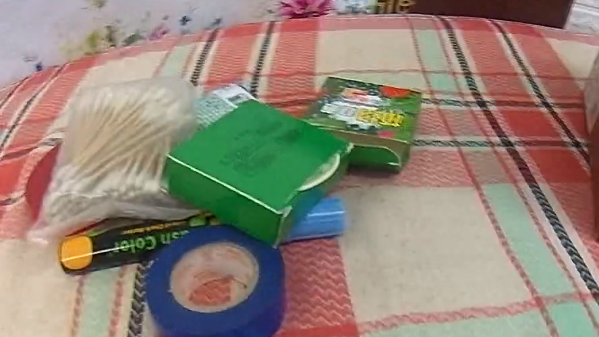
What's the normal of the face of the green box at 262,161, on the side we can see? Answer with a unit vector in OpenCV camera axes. [0.12, -0.76, -0.64]
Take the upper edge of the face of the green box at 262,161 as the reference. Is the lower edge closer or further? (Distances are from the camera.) Closer.
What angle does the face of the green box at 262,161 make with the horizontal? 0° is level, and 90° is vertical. 10°.
